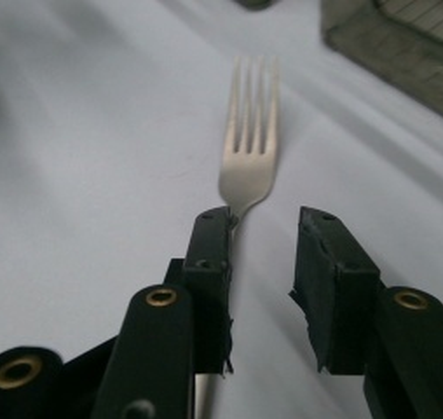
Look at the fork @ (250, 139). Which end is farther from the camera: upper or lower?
The upper end
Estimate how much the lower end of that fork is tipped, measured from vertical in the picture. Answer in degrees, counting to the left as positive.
7
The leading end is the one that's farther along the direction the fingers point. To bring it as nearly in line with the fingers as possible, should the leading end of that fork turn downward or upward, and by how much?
Turn it downward by 44 degrees
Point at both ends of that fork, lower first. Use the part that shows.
(240, 217) and (261, 56)
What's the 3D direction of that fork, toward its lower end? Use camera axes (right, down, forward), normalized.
x=-0.14, y=0.88, z=-0.46
